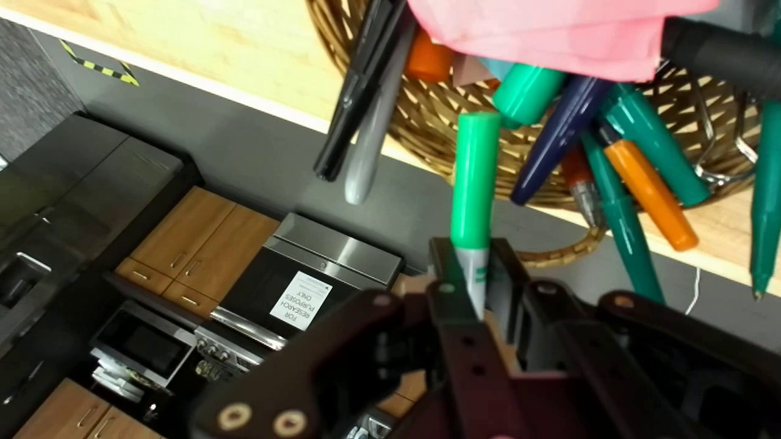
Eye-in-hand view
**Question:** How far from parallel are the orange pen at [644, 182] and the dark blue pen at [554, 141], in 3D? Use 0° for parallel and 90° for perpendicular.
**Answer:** 71°

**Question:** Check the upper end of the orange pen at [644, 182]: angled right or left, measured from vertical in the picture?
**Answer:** Left

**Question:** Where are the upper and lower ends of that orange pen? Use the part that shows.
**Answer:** [599, 121] and [691, 248]

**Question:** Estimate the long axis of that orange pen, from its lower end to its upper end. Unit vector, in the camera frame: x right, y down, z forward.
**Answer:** [-0.52, -0.84, 0.15]

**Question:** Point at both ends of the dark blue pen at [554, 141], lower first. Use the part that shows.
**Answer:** [515, 202] and [597, 74]

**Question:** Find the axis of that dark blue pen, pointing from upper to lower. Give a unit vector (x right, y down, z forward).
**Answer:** [-0.24, 0.66, 0.71]

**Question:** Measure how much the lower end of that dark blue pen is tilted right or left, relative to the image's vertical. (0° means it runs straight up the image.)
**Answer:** 33° left

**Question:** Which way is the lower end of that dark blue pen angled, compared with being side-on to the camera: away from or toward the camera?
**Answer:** Away from the camera

